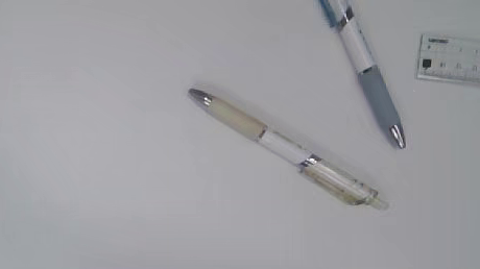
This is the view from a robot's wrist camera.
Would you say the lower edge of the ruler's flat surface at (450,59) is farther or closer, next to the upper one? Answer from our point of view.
closer
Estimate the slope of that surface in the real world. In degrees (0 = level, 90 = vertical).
1°
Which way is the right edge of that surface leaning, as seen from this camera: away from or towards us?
away from us
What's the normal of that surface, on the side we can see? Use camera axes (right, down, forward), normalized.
x=0.17, y=-0.13, z=-0.98
